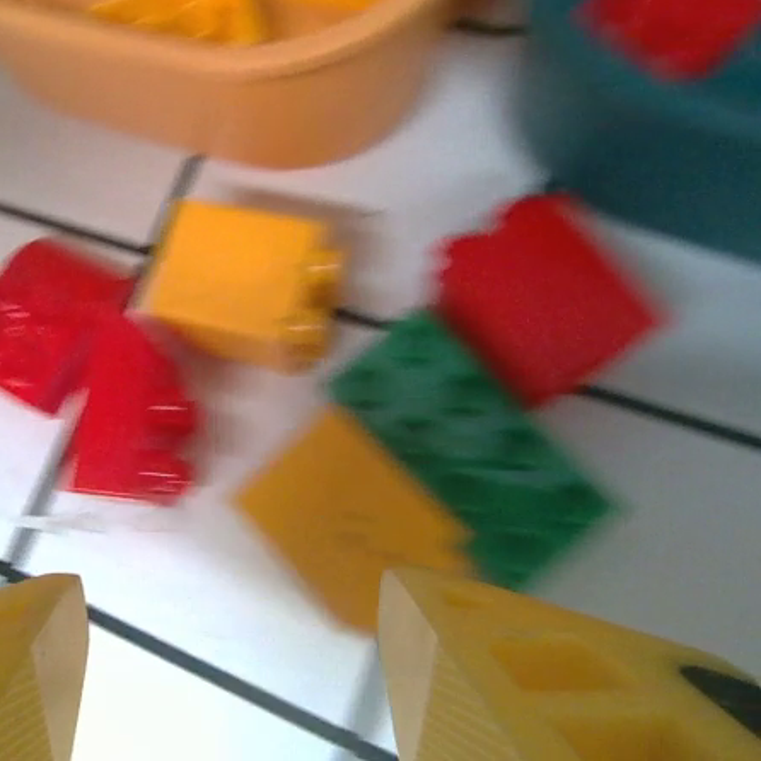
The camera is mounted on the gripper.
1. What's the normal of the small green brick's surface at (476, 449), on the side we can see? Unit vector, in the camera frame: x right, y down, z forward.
(0.04, -0.25, -0.97)
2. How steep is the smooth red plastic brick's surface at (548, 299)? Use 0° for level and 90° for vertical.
1°
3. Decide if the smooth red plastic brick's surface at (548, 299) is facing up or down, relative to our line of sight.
Up
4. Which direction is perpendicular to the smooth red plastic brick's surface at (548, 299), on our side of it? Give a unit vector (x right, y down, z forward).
(0.02, -0.23, -0.97)
